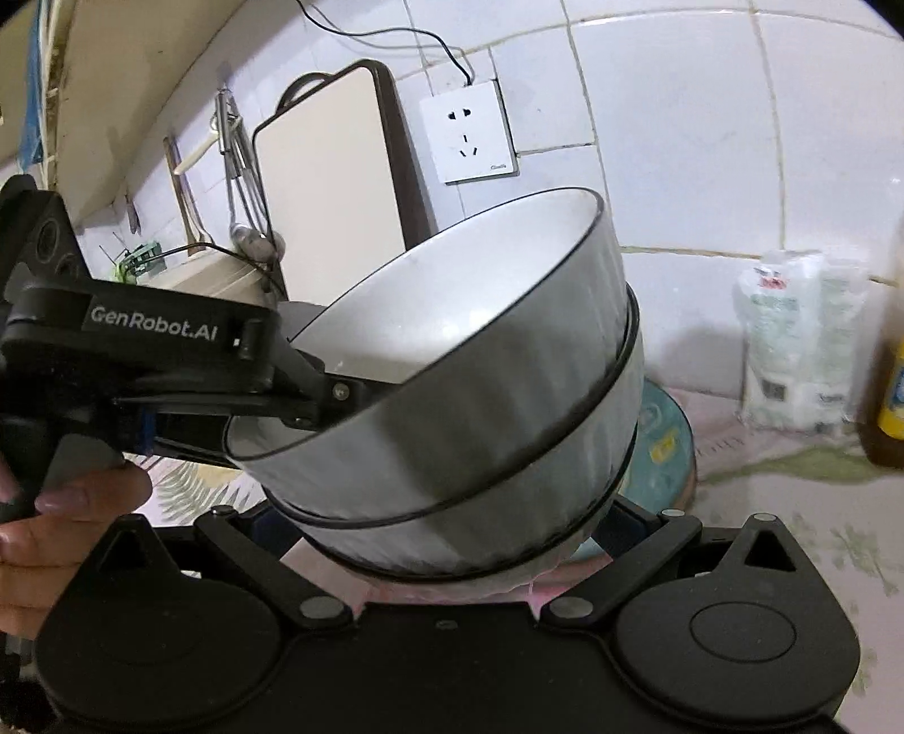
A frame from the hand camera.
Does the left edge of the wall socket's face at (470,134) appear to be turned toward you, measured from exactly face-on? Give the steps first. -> Normal (right, down, forward): (-0.56, 0.51, -0.65)
Result: no
